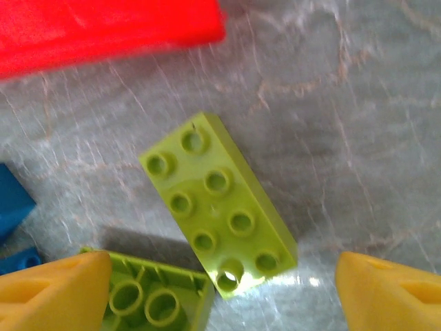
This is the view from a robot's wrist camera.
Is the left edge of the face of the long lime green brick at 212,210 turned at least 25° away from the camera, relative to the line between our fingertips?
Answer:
no
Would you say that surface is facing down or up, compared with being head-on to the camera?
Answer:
down
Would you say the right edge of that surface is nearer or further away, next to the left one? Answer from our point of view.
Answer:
nearer
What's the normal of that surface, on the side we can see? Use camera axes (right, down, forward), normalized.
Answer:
[-0.27, 0.11, -0.96]
